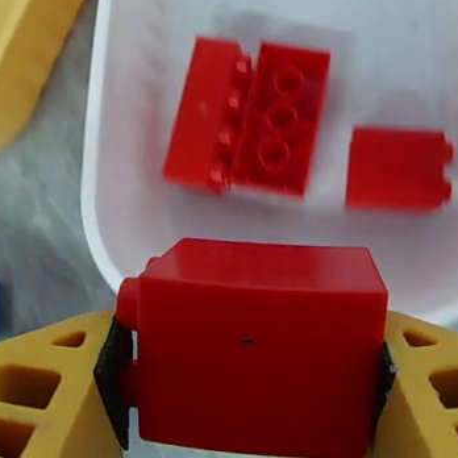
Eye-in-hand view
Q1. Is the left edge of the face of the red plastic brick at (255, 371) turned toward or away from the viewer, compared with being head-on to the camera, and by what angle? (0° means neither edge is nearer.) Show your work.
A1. Normal (right, down, forward): [-0.14, 0.19, -0.97]
Result: away by 6 degrees

